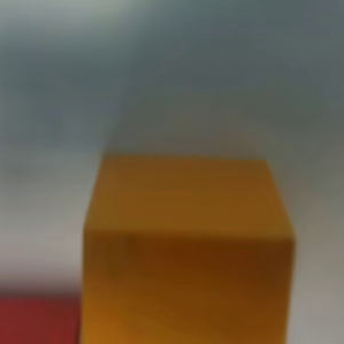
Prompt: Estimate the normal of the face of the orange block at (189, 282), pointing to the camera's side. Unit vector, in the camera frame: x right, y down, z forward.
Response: x=-0.02, y=0.30, z=-0.96

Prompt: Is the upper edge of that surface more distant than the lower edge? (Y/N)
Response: N

